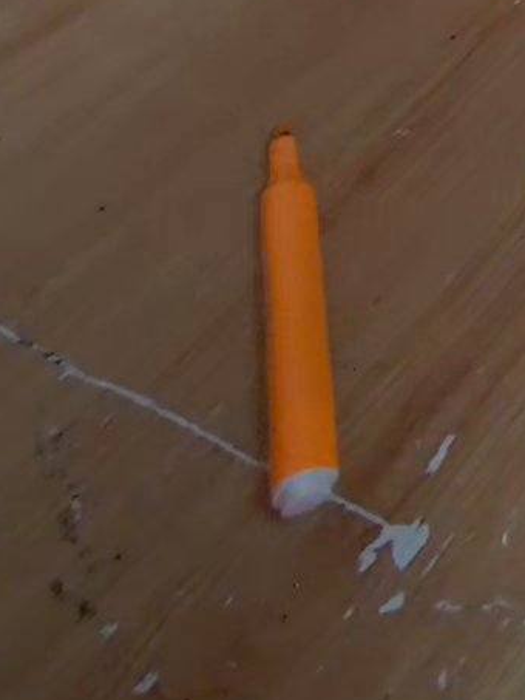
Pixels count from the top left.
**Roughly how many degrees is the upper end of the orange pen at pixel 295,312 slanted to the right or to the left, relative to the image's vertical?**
Left by 4°.

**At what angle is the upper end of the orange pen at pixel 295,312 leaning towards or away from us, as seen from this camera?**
Away by 32°.

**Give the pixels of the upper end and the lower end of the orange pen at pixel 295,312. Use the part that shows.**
283,128 and 308,513

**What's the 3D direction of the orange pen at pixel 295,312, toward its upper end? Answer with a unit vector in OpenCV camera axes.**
x=-0.16, y=-0.85, z=0.50

